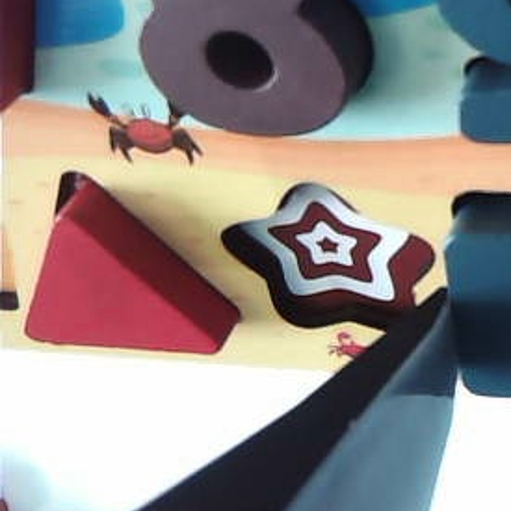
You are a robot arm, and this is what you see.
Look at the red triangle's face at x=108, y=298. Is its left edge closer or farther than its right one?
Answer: farther
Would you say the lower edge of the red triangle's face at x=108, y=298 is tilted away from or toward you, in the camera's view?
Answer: away
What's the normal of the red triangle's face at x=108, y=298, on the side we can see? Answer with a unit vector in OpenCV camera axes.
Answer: x=-0.36, y=0.68, z=-0.64
